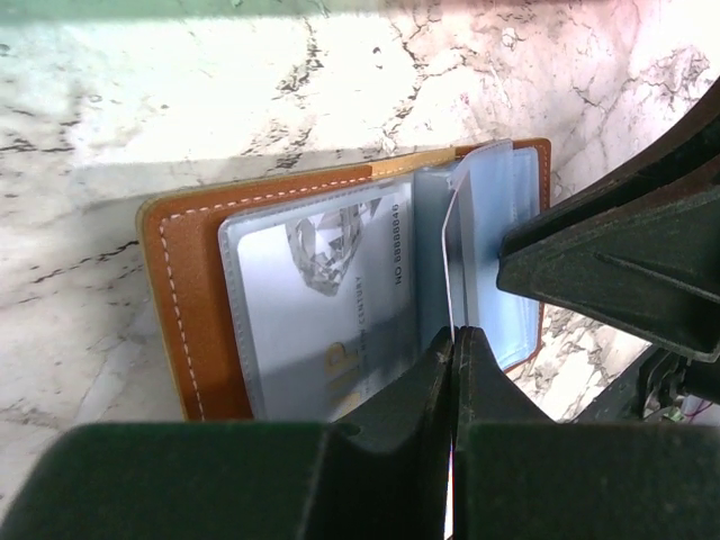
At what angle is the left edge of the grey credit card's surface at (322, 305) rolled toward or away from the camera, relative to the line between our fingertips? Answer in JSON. {"direction": "toward", "degrees": 52}
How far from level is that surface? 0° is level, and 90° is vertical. 3°
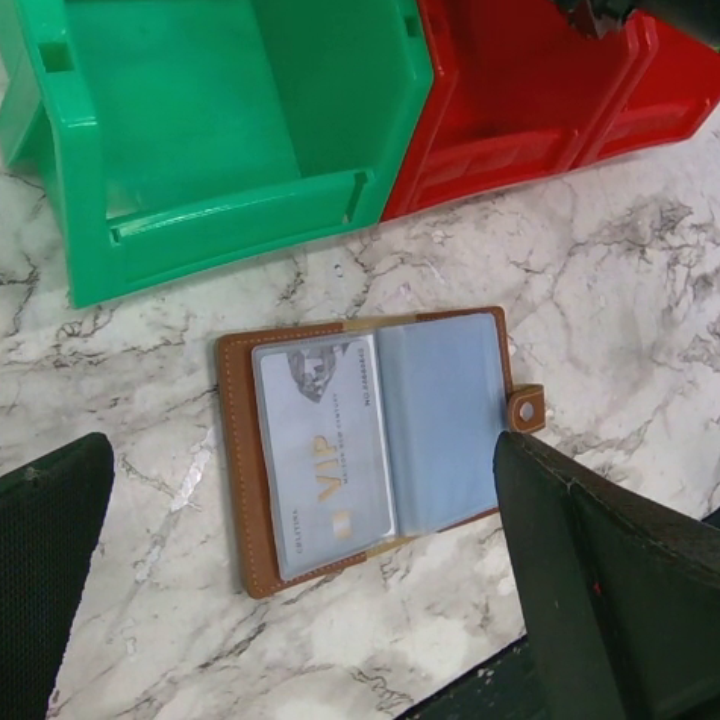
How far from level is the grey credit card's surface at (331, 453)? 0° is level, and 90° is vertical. 2°
